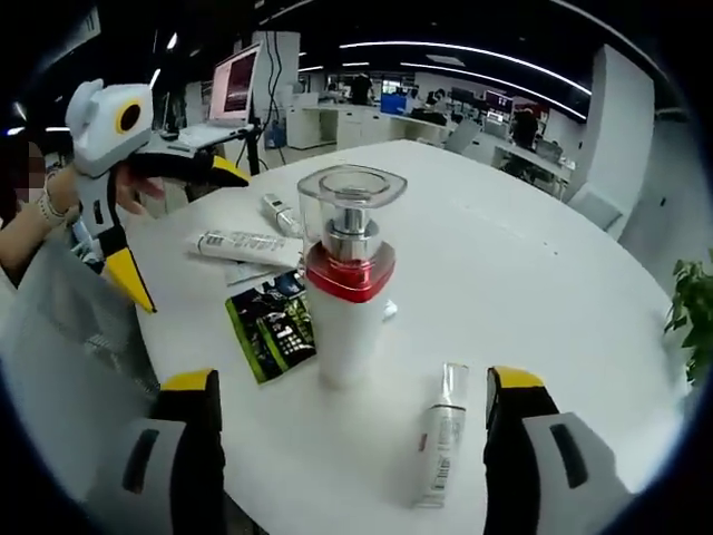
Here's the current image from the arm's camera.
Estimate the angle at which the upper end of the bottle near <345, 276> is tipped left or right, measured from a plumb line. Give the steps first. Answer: Ends: upper <344, 165>; lower <347, 387>
Axis, lower to upper (right, down, forward): x=0.02, y=-0.80, z=-0.60
Up: x=0.06, y=-0.74, z=-0.67
Result: left by 3 degrees
